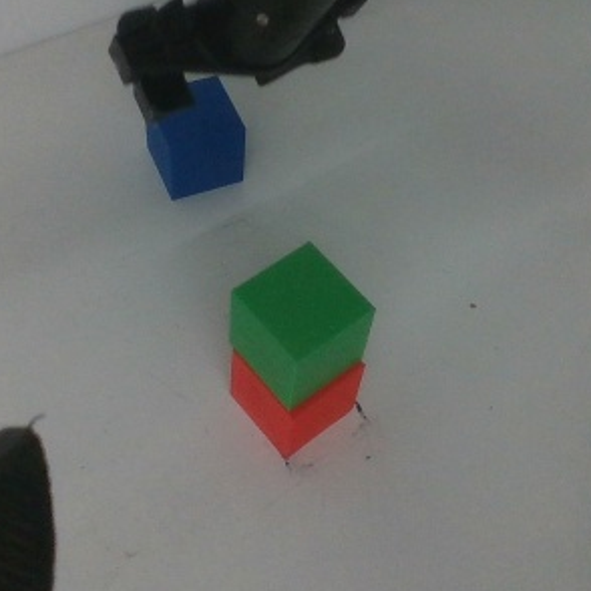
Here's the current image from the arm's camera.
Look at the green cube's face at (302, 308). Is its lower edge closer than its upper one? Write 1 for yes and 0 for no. 1
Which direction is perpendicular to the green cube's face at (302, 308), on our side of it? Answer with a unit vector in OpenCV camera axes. x=0.05, y=-0.49, z=-0.87
